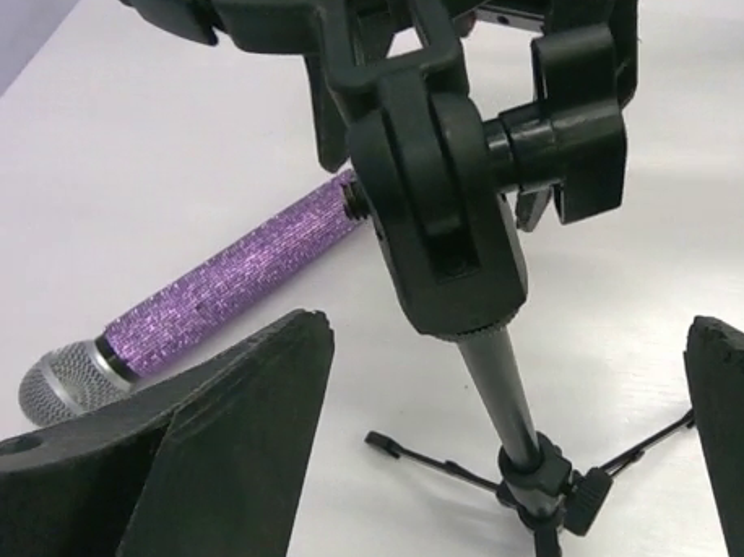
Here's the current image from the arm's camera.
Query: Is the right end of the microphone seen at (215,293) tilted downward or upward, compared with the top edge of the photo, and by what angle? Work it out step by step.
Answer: Ends: right (366,192); left (28,419)
Result: upward by 34 degrees
